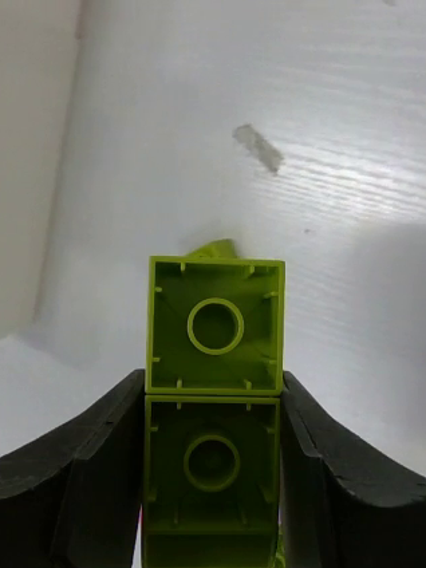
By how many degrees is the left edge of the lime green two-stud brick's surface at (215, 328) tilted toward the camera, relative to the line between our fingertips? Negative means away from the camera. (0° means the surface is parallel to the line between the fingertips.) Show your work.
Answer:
Normal (right, down, forward): [0.03, -0.17, -0.99]
Line between the fingertips: [1.00, 0.00, -0.05]
Result: 4
